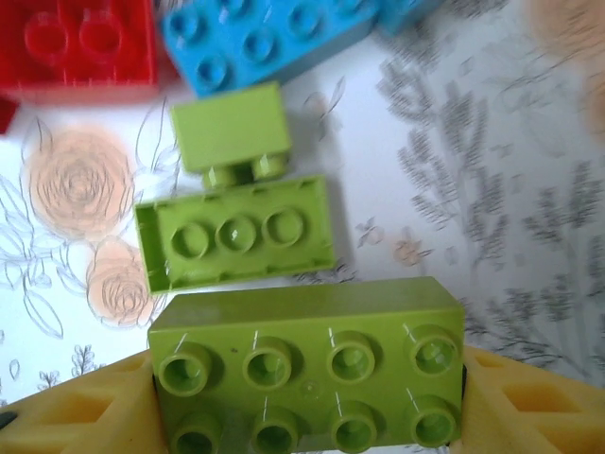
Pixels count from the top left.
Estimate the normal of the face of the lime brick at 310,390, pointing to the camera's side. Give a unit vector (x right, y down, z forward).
[0.01, 0.19, -0.98]
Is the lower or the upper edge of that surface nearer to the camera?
upper
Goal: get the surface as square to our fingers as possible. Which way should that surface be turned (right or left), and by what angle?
turn it 1 deg left
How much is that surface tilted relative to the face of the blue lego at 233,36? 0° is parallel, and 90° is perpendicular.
7 deg
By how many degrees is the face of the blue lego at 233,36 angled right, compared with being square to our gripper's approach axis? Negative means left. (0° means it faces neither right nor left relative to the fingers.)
4
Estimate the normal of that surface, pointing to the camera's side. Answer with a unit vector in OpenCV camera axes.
[0.05, 0.08, -1.00]
